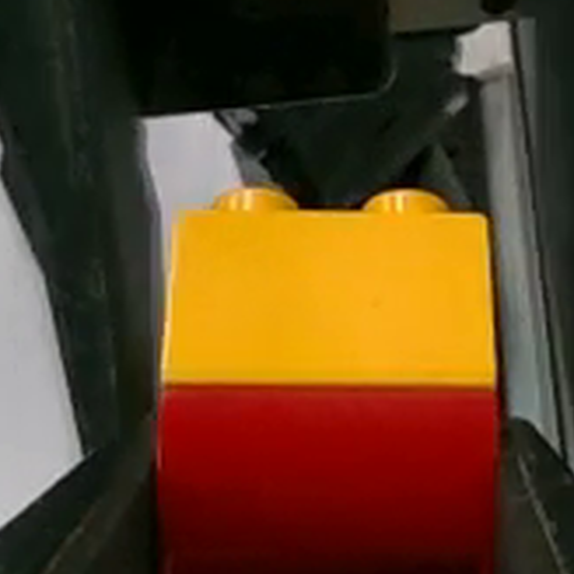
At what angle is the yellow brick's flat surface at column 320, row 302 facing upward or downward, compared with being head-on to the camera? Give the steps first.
Normal (right, down, forward): (-0.03, -0.48, -0.88)
Result: up by 28°
